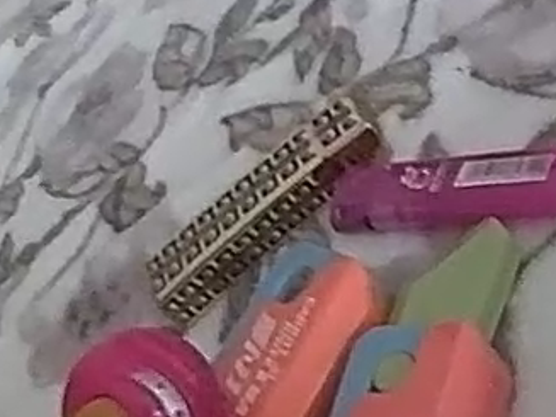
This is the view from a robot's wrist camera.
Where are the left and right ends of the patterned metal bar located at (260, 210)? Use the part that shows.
(155, 305) and (370, 119)
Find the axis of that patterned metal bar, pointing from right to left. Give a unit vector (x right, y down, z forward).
[-0.76, 0.61, 0.22]
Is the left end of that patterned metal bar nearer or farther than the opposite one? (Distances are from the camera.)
farther
